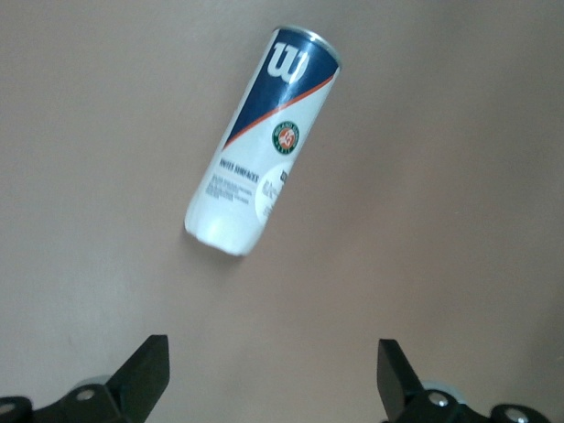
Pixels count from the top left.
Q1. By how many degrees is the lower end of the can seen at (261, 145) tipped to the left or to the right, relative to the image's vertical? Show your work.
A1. Ends: lower (212, 247); upper (315, 33)
Result: To the left by 26 deg

